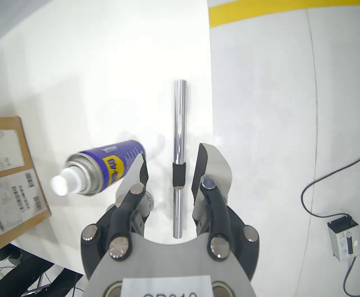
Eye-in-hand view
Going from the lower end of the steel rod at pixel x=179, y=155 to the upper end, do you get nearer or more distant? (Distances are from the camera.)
nearer

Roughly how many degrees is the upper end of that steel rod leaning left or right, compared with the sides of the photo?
1° right

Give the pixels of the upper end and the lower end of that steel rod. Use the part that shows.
x=180, y=79 and x=177, y=238

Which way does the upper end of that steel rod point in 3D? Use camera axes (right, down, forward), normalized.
[0.02, -0.97, -0.22]

